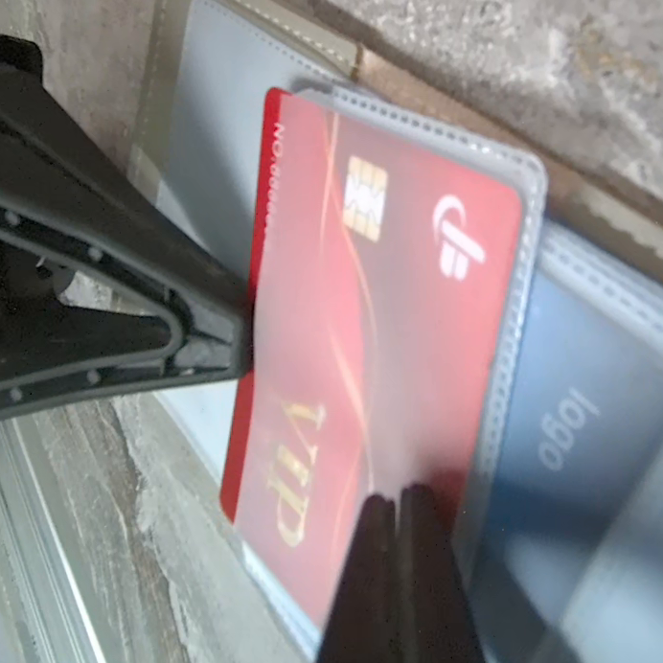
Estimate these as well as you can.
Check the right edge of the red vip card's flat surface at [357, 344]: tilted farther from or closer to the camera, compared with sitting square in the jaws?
Closer
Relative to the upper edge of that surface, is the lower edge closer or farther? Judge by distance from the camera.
Farther
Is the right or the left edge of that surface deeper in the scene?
Left
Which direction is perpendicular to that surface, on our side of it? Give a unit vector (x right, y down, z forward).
(-0.73, 0.25, -0.64)
